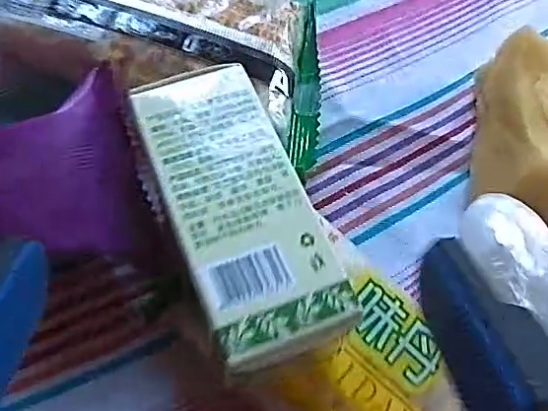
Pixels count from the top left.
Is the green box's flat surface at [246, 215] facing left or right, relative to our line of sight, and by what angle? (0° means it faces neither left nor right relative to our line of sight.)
right by 5°
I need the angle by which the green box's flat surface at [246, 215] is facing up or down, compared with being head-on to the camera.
up by 24°
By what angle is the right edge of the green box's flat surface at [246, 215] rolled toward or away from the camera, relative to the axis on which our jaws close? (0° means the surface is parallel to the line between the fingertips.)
away by 3°
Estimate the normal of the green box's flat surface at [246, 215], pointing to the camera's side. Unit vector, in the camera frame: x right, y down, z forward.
x=0.12, y=-0.42, z=-0.90
